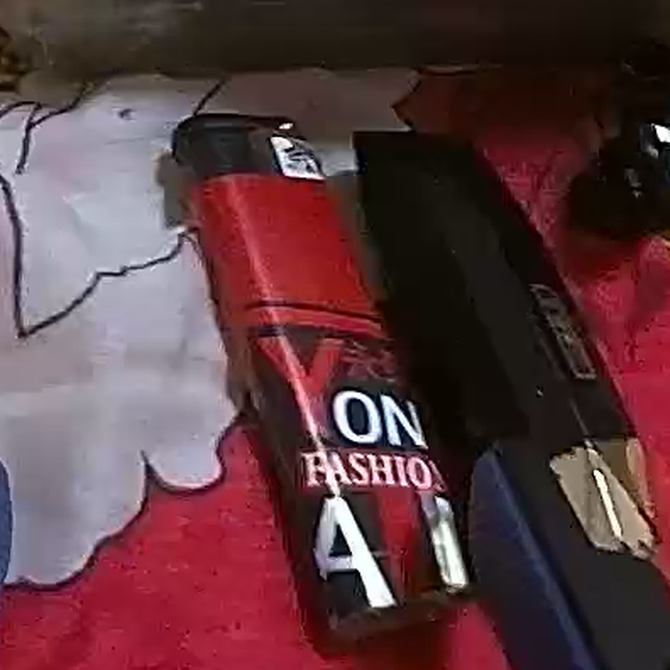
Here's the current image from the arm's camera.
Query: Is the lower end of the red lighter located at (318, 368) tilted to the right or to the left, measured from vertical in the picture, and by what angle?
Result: To the right by 19°.
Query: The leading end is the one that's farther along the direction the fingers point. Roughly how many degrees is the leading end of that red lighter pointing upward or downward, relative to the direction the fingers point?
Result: Upward by 41°.
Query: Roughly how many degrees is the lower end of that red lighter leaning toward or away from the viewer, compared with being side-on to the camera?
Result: Toward the viewer by 24°.
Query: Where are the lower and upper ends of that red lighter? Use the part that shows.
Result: (409, 629) and (226, 106)
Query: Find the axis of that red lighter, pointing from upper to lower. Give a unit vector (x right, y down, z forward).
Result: x=0.31, y=0.86, z=-0.40
